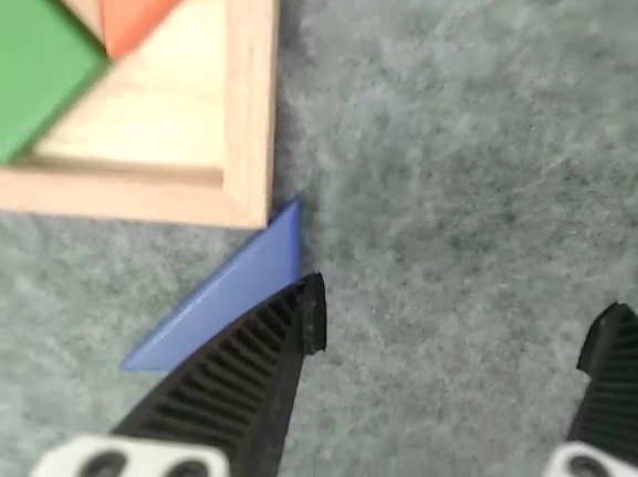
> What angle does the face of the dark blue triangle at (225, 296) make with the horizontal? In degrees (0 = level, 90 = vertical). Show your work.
Normal (right, down, forward): x=-0.13, y=0.36, z=-0.92
Up: x=-0.06, y=0.38, z=-0.92
Result: 4°
